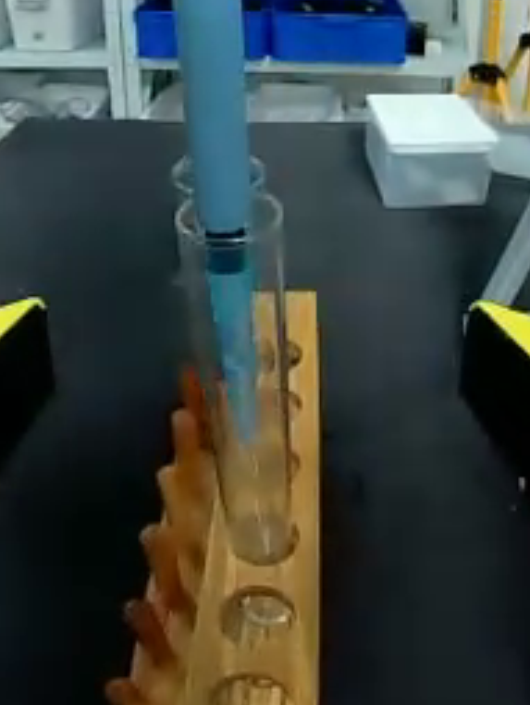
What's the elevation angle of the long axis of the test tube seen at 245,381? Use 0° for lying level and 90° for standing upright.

88 degrees.

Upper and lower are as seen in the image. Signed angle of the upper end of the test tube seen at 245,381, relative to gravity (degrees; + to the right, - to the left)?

-2

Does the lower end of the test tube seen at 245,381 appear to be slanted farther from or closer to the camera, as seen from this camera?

Farther.

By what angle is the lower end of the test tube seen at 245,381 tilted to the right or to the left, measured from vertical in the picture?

5 degrees right.

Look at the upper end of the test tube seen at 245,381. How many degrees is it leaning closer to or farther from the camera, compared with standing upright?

2 degrees farther.

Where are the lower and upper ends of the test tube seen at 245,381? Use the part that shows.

262,565 and 231,194

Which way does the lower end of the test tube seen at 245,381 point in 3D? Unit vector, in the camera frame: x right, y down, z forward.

[0.04, 0.74, 0.67]

